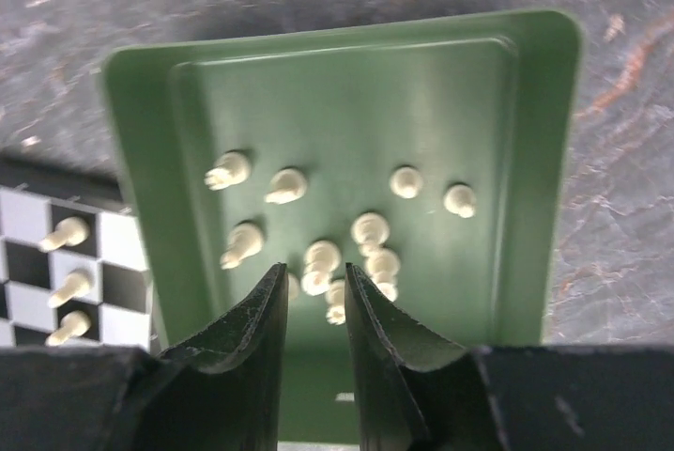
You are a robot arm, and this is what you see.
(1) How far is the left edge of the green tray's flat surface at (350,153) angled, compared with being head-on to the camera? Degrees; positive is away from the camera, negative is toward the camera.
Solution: 2
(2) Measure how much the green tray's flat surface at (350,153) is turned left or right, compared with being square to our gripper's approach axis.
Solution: Left by 8 degrees
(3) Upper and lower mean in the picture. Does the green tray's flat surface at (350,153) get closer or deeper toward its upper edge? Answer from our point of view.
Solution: Closer
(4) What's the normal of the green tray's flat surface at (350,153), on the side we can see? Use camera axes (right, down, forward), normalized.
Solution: (-0.08, 0.35, -0.93)
